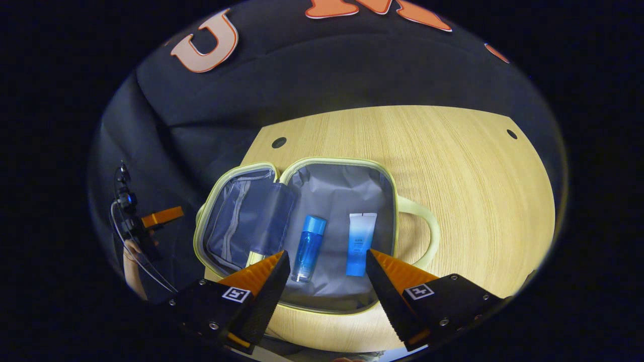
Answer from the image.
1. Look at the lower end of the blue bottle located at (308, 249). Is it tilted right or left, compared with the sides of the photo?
Left
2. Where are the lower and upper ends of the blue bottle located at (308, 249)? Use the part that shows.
(299, 282) and (317, 216)
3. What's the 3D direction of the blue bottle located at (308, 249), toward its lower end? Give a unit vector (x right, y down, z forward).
x=-0.22, y=0.88, z=-0.41
